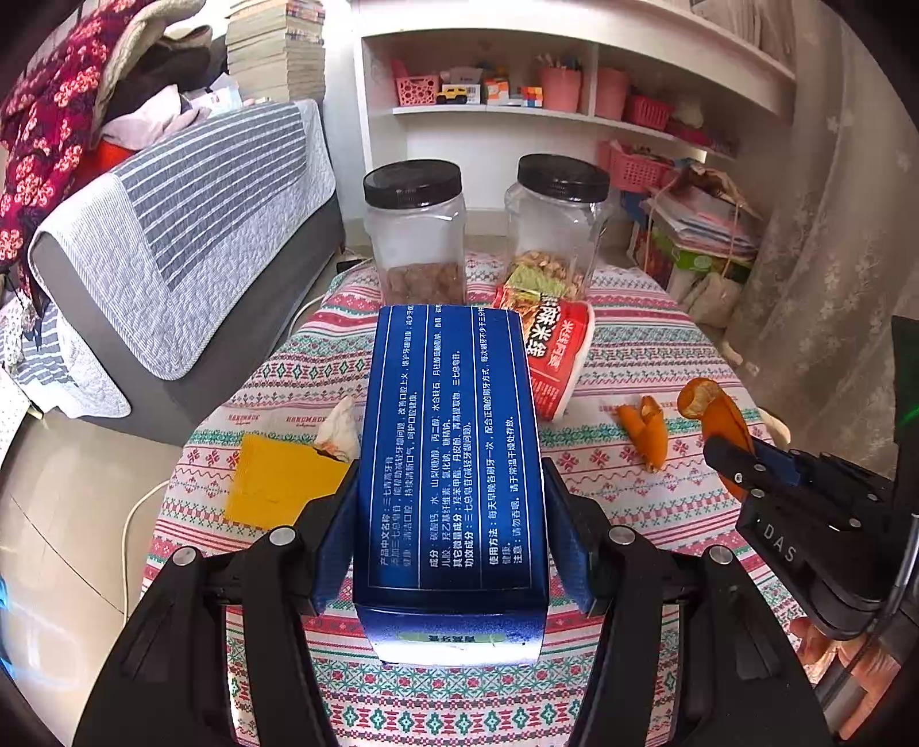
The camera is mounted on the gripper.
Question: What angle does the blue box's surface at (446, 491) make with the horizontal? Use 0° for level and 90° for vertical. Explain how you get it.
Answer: Normal (right, down, forward): x=-0.03, y=-0.57, z=-0.82
Up: x=0.00, y=-0.67, z=-0.74
Result: 7 degrees

